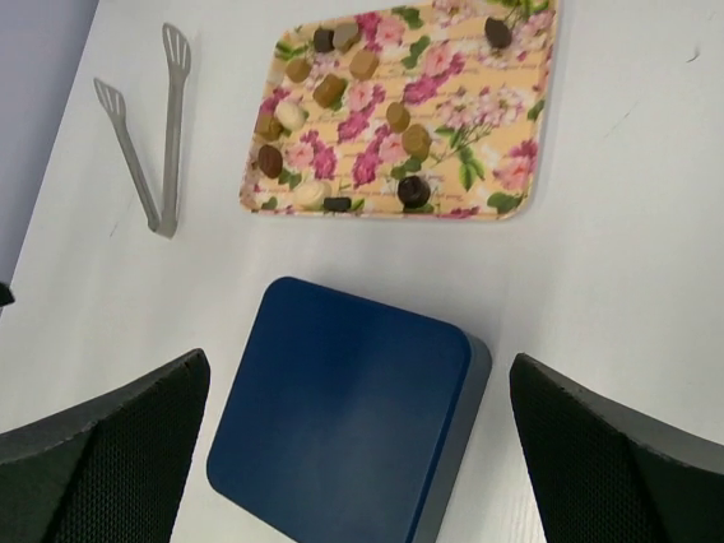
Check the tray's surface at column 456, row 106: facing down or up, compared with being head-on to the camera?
up
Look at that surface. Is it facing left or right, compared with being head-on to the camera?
left
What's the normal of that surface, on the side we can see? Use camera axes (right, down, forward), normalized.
[-0.44, -0.26, -0.86]
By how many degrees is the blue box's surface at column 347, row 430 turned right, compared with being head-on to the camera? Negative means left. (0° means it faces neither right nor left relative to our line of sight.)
-28
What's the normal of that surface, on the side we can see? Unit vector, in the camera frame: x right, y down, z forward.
[-0.44, -0.27, -0.86]
